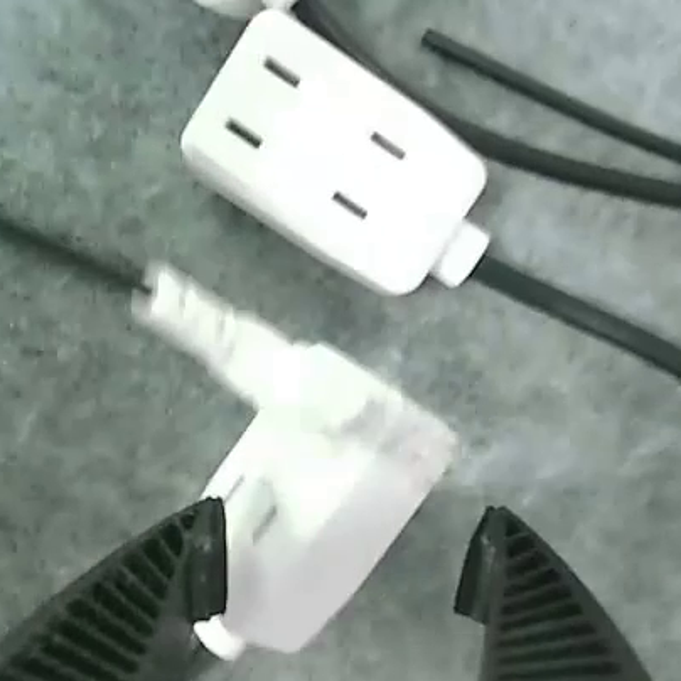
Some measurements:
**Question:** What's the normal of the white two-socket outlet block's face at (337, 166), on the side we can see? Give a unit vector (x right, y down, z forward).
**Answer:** x=0.10, y=0.04, z=-0.99

